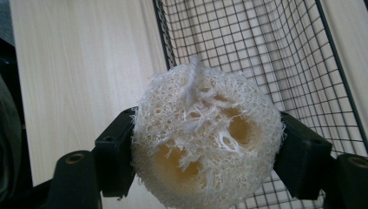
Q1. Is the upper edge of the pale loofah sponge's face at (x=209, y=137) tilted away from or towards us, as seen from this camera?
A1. Towards us.

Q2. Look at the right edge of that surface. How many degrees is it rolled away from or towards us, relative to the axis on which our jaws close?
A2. 3 deg towards us.

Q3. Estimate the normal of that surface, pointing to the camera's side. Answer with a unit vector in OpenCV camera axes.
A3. [-0.04, 0.14, -0.99]

